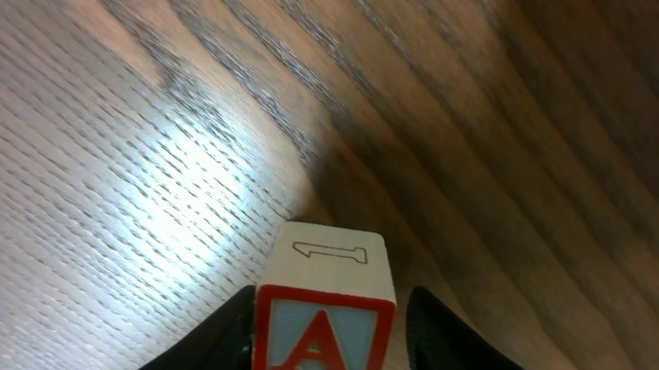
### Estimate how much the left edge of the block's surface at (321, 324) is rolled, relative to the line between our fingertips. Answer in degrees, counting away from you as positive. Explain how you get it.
Normal (right, down, forward): (-0.03, 0.27, -0.96)
Line between the fingertips: (1.00, 0.01, -0.01)
Result: 1

